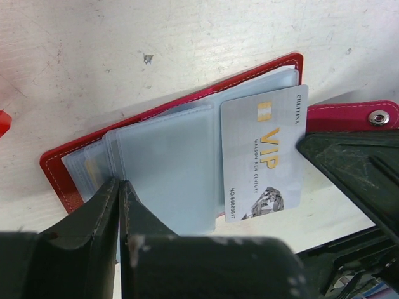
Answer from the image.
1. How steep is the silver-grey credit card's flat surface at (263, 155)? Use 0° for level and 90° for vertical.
6 degrees
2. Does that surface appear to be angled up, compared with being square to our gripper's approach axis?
Yes
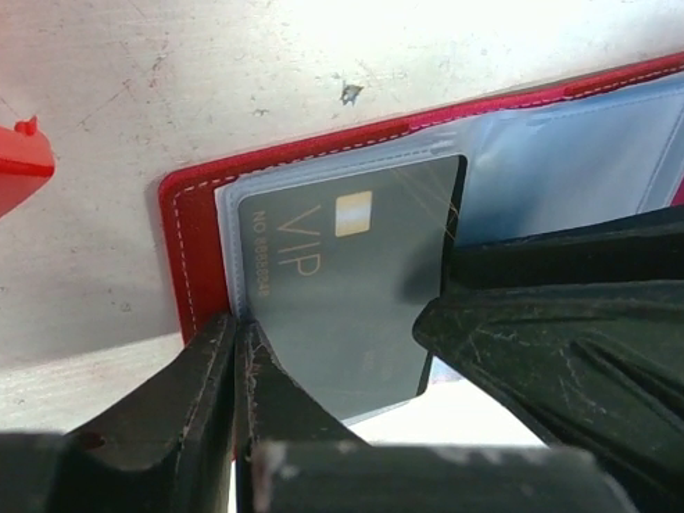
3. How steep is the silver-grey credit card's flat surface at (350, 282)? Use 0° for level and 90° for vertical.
5 degrees
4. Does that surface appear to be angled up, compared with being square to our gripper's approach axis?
Yes
